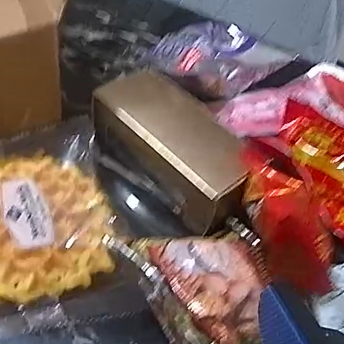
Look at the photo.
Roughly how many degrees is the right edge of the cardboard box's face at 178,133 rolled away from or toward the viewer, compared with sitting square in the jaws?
Away by 2 degrees
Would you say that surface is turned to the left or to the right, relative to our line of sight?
Right
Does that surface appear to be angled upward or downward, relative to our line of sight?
Up
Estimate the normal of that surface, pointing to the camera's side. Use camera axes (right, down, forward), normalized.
(0.14, -0.66, -0.73)
